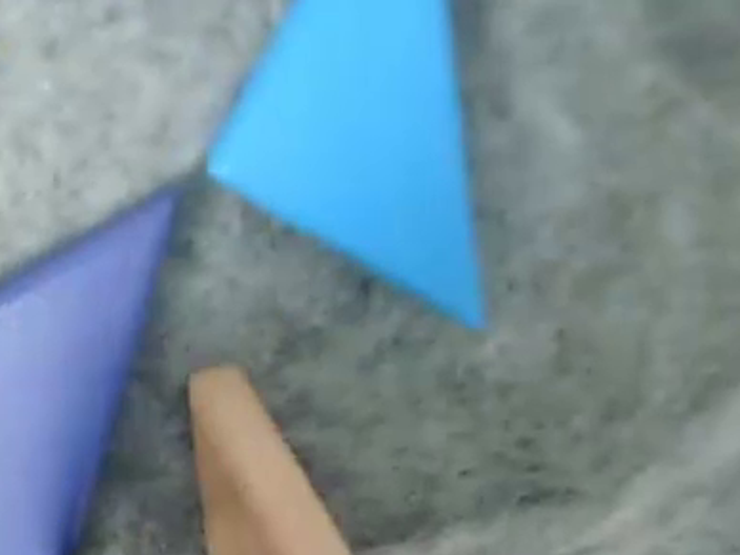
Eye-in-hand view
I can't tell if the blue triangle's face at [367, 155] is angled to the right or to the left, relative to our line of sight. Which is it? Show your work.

Normal (right, down, forward): x=0.14, y=0.30, z=-0.94
Result: Right

